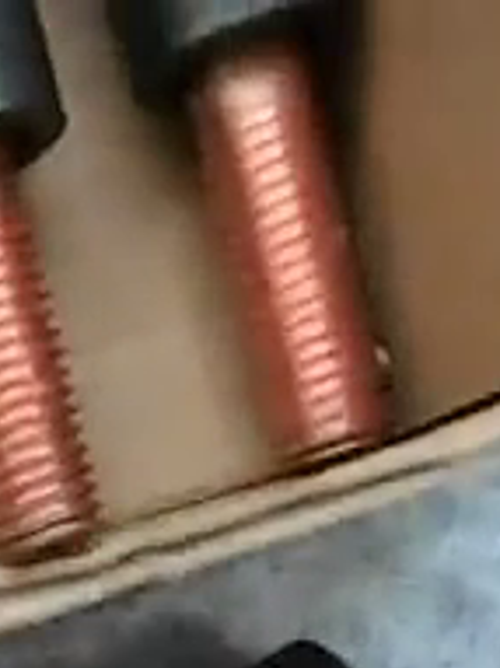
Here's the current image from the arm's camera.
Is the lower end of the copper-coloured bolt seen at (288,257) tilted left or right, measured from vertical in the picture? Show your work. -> Ends: lower (335,456); upper (238,45)
Result: Right.
